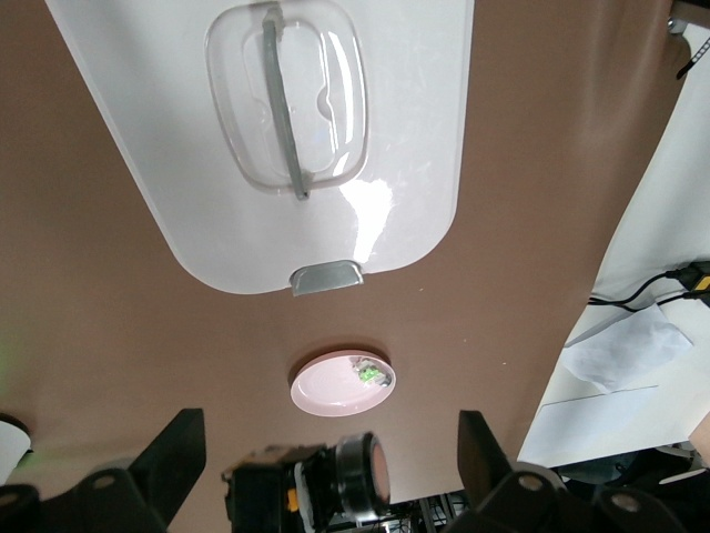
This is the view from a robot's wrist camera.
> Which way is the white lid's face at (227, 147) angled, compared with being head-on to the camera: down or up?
down
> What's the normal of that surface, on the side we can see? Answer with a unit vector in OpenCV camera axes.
(0.16, 0.65, -0.74)
